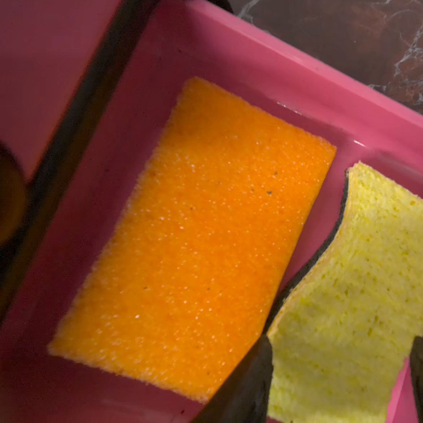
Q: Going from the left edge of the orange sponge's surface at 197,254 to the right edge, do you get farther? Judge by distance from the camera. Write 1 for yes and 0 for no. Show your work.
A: Normal (right, down, forward): (-0.26, -0.07, -0.96)
Result: 0
